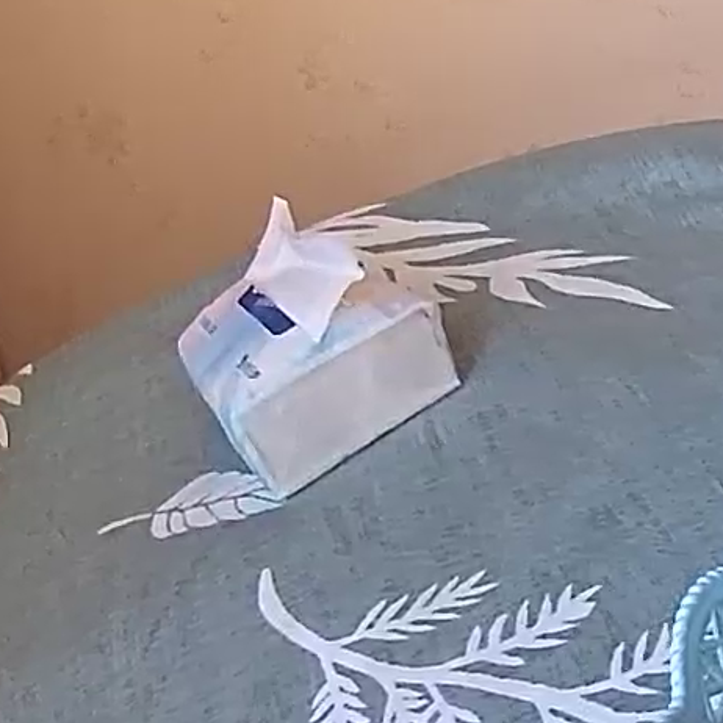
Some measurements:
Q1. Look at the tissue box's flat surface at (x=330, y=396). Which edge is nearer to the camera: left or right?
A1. left

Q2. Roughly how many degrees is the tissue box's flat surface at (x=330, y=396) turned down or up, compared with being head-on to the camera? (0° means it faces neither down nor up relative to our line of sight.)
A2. 14 degrees down

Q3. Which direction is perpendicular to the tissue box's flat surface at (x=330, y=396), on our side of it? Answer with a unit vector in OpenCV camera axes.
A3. [0.33, 0.20, -0.92]

